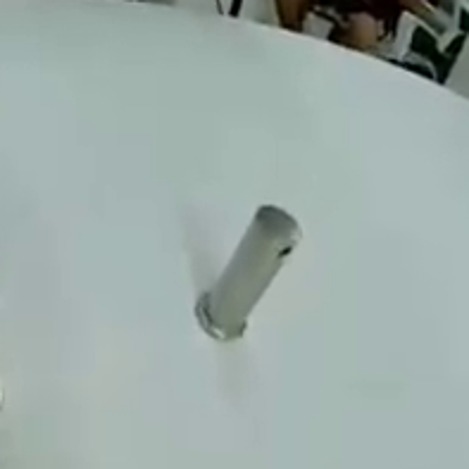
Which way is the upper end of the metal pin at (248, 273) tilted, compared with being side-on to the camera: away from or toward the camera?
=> Toward the camera.
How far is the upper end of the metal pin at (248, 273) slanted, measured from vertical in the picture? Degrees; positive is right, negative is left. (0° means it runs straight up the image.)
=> 31
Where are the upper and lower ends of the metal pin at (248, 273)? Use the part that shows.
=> (284, 211) and (210, 334)
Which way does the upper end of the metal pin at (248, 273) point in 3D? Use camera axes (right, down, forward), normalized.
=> x=0.38, y=-0.69, z=-0.62
